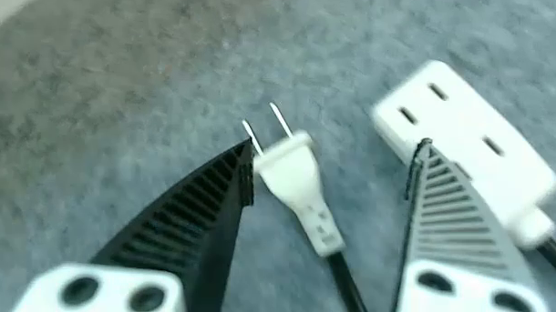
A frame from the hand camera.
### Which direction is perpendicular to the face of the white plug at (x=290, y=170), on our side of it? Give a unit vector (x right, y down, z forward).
[-0.04, -0.15, -0.99]

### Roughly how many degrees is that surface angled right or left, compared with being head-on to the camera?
left by 1°

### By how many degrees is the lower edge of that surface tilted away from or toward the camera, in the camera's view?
toward by 7°

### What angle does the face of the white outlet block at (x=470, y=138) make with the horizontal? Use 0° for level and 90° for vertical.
3°

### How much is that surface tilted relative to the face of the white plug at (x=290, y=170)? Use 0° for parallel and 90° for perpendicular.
12°

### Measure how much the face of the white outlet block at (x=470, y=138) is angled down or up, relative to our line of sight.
up by 15°

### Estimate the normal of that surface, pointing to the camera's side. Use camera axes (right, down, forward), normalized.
[-0.24, -0.21, -0.95]

